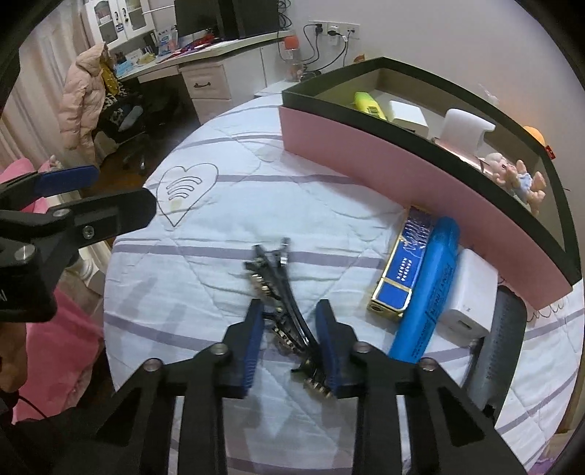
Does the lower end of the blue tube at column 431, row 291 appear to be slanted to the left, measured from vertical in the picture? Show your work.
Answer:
Ends: lower column 402, row 362; upper column 448, row 217
Result: yep
